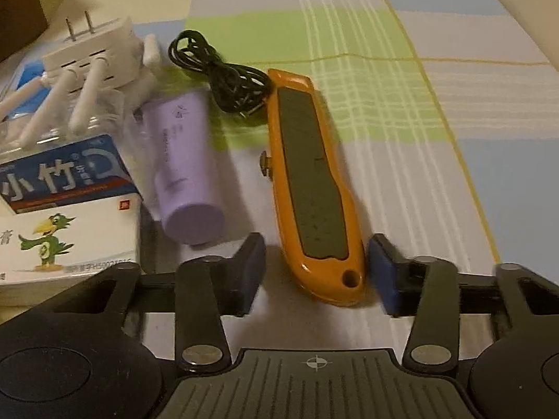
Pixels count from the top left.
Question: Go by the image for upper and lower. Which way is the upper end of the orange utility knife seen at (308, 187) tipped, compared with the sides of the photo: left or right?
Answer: Left.

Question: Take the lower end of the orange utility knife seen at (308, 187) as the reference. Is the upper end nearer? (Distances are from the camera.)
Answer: No.

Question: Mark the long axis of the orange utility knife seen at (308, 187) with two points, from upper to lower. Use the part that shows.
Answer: (281, 66) and (336, 308)

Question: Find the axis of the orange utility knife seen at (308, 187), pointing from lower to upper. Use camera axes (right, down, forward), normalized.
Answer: x=-0.14, y=-0.83, z=0.54

